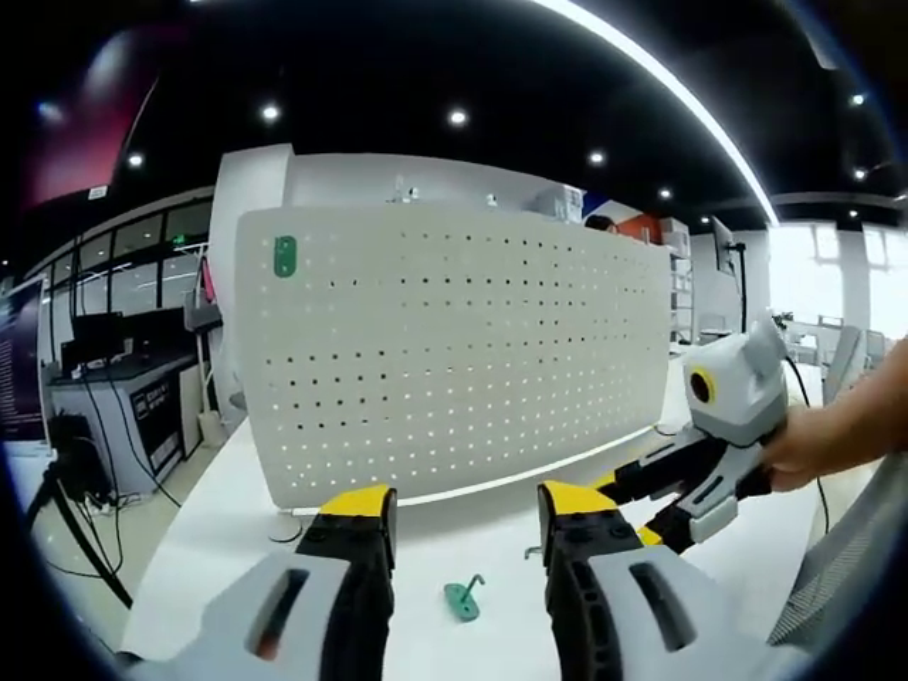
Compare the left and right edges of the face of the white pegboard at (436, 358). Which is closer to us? Left
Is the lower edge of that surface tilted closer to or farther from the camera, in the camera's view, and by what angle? Farther by 10 degrees
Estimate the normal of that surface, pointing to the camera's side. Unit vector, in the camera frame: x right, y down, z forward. x=0.33, y=0.11, z=-0.94
